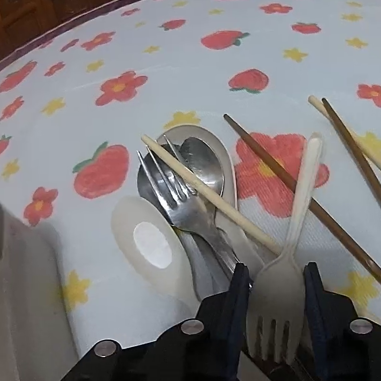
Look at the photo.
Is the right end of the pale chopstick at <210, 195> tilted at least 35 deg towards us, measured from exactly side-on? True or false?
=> False.
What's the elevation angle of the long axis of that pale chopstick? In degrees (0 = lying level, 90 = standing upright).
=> 11 deg.
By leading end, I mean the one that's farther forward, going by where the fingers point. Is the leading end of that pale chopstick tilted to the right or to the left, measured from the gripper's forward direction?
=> Left.
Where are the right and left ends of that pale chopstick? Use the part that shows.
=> <280, 252> and <141, 135>
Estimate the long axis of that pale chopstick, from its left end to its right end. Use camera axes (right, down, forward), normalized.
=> (0.70, 0.60, -0.38)
